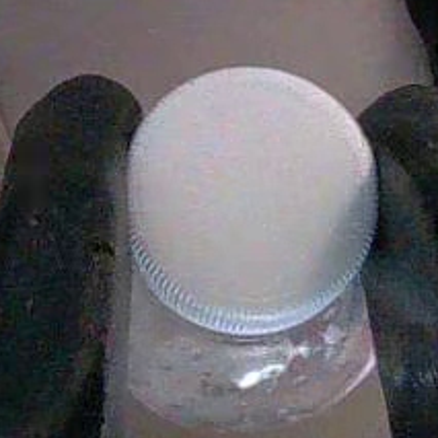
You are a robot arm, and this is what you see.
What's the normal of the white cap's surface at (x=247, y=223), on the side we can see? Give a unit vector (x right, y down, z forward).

(-0.05, 0.09, -1.00)

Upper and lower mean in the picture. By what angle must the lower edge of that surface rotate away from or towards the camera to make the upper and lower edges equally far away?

turn it 5 deg towards the camera

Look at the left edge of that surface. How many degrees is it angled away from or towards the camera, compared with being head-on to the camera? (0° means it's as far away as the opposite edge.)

1 deg away from the camera

